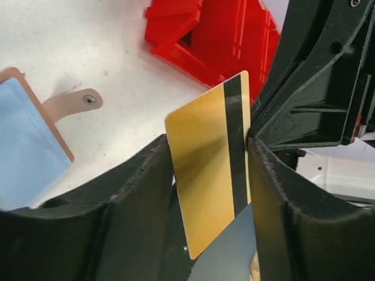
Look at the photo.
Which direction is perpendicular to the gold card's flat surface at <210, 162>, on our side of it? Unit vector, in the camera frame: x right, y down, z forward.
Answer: (0.65, 0.32, -0.69)
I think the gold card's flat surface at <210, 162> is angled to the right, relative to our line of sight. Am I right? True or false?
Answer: True.
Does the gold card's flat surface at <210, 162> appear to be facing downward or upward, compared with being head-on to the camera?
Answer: Downward.
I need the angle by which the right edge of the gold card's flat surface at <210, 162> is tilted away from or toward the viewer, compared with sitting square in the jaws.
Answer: Away from the viewer by 47°.
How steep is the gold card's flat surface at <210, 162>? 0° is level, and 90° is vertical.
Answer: 21°.
